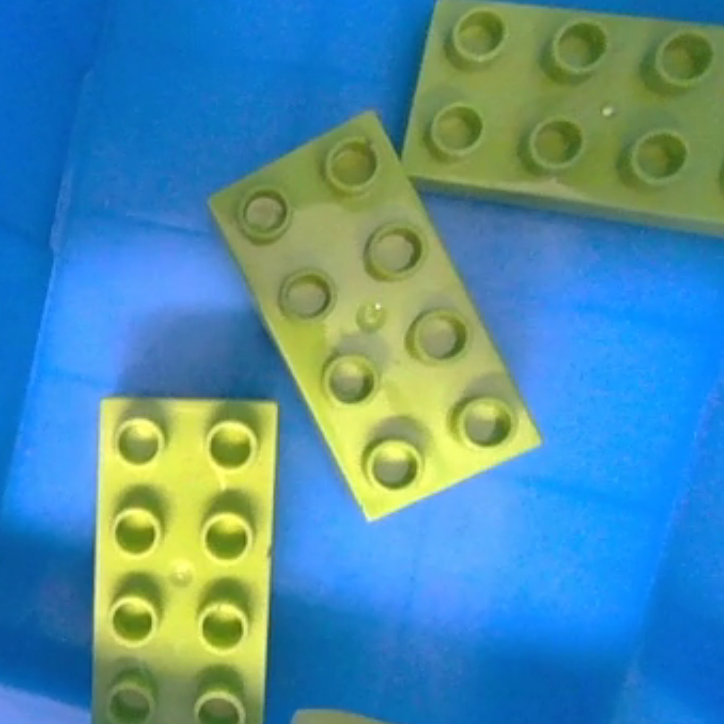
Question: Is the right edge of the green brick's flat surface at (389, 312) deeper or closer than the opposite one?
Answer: deeper

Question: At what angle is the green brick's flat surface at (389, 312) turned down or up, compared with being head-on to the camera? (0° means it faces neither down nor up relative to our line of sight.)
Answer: up by 5°

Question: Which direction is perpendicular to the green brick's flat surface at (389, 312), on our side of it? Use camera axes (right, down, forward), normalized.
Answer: (0.13, -0.04, -0.99)

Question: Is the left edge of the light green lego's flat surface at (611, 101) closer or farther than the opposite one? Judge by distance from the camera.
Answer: closer

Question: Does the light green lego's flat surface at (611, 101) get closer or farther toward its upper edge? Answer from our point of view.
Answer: farther

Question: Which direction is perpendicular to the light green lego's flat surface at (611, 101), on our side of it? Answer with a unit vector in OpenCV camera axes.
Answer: (0.28, -0.08, -0.96)

